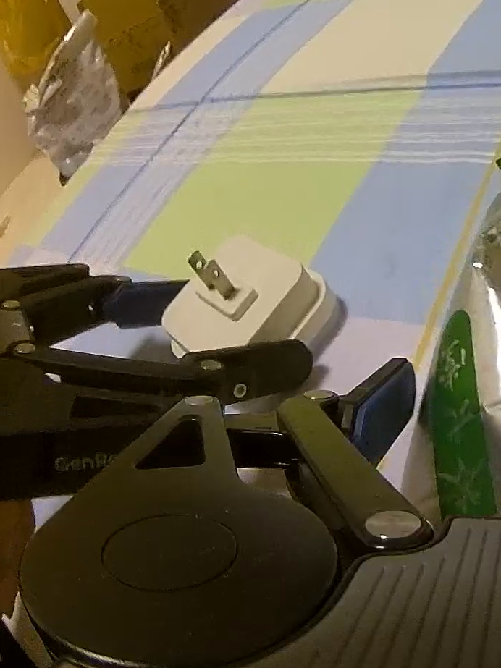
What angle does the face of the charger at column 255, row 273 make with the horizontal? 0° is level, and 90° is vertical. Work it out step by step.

Normal (right, down, forward): [-0.48, -0.57, -0.66]
Up: [-0.52, -0.53, -0.67]
Result: 3°.

